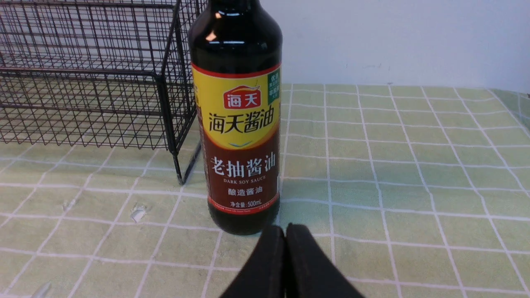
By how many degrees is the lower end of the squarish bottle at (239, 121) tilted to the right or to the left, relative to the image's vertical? to the right by 3°
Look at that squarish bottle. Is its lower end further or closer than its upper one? further
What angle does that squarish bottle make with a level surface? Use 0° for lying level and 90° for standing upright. 86°
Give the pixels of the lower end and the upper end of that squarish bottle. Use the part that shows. (245, 234) and (234, 0)
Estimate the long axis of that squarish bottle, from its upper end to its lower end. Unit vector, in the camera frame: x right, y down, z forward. (-0.01, 0.77, 0.63)
